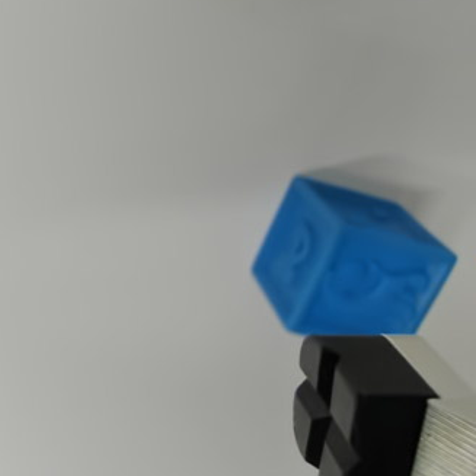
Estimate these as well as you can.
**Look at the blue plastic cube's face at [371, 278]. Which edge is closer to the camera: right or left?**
left

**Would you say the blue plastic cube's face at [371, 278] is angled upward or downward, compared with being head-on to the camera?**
down

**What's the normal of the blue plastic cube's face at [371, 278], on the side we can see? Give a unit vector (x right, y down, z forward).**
[0.28, 0.43, -0.86]

